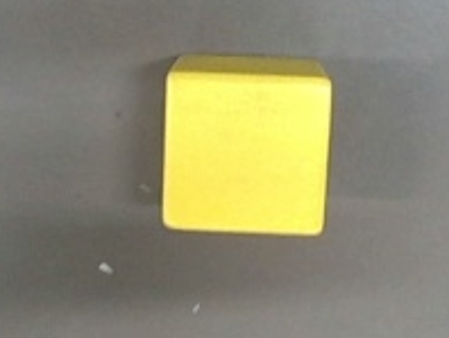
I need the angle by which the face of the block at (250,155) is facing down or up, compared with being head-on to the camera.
12° down
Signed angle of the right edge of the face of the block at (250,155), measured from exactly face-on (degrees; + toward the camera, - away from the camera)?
1
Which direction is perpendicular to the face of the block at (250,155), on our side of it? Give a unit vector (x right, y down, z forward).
x=-0.05, y=0.23, z=-0.97
